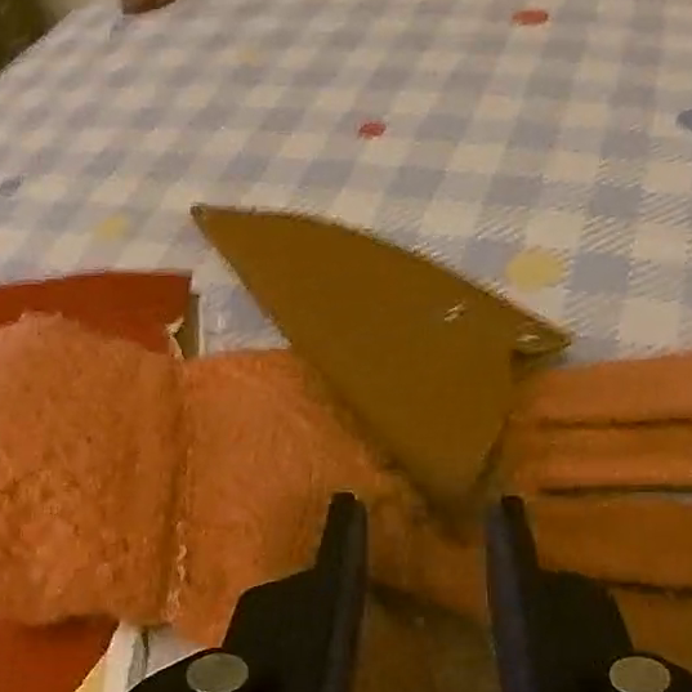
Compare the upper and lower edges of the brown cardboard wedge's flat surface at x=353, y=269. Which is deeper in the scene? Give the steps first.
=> Normal (right, down, forward): [-0.14, -0.77, -0.62]
Result: the upper edge
